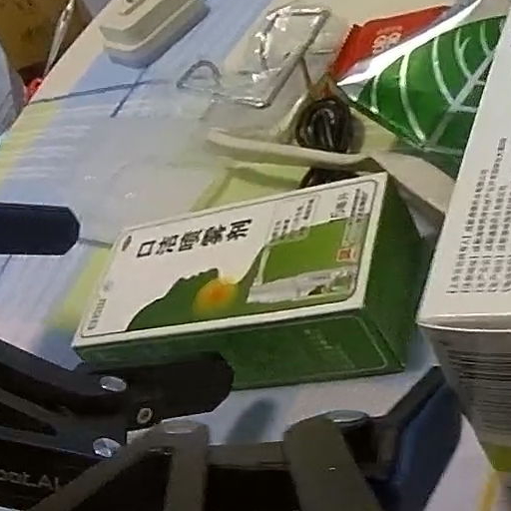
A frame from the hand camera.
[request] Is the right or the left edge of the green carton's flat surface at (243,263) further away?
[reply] Left
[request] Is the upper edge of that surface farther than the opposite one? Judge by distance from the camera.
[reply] Yes
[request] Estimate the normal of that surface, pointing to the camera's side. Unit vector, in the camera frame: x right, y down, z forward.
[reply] (-0.48, -0.64, -0.60)
